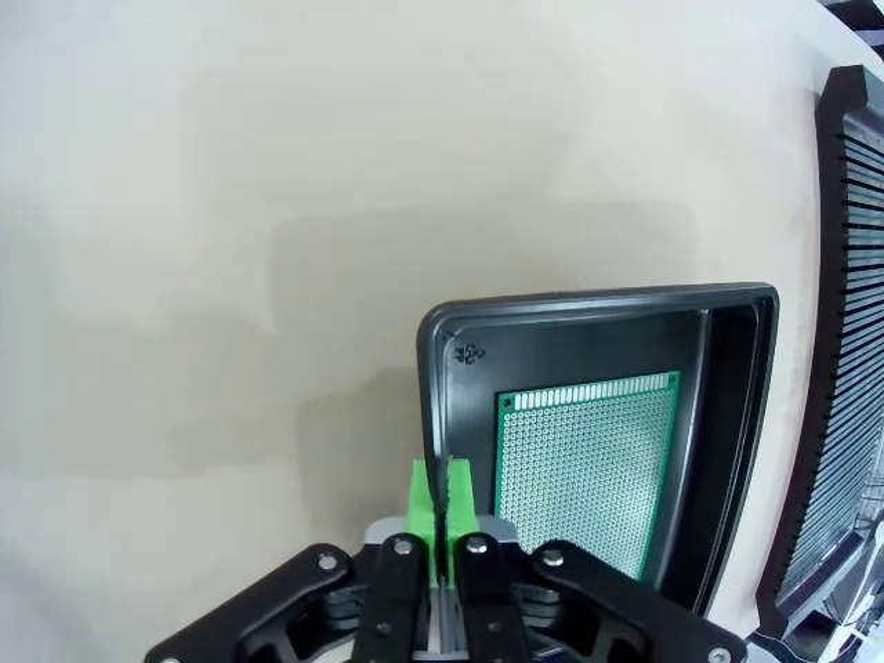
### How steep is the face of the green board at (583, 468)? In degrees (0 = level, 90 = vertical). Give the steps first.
Normal (right, down, forward): (0.19, 0.21, -0.96)
Up: (0.38, 0.18, -0.91)
Result: 11 deg

